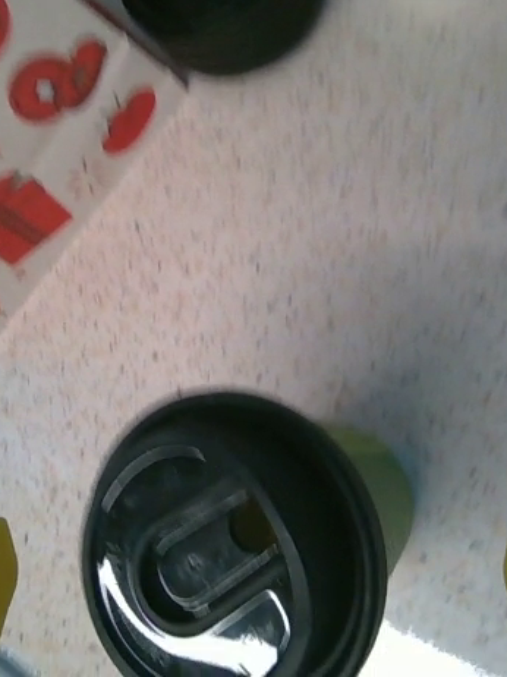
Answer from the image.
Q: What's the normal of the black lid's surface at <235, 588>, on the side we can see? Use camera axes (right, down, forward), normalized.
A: (-0.46, -0.13, -0.88)
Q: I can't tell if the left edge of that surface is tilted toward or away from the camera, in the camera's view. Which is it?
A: away
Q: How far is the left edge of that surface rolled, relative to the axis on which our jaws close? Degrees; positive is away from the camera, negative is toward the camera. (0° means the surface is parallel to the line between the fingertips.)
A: 27
